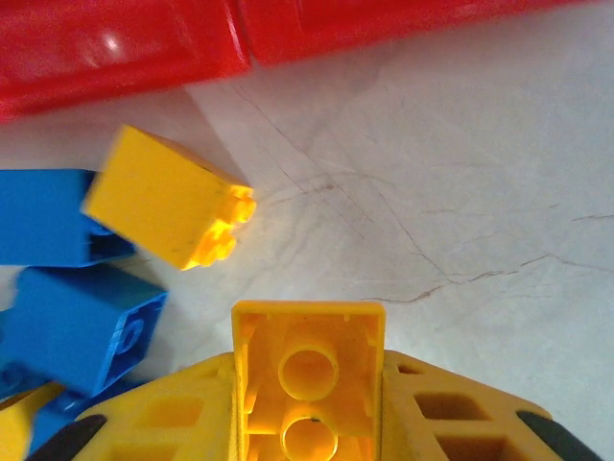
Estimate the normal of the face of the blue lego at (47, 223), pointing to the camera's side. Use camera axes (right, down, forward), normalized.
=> x=-0.08, y=0.05, z=-1.00
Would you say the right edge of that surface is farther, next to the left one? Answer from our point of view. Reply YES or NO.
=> NO
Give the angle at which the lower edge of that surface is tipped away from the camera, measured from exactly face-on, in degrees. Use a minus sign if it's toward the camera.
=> 2
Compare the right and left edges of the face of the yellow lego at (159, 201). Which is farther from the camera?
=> left
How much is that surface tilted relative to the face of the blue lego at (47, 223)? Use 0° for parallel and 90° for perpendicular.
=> 1 deg
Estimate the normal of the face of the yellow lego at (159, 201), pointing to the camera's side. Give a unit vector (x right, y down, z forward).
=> x=-0.10, y=0.07, z=-0.99
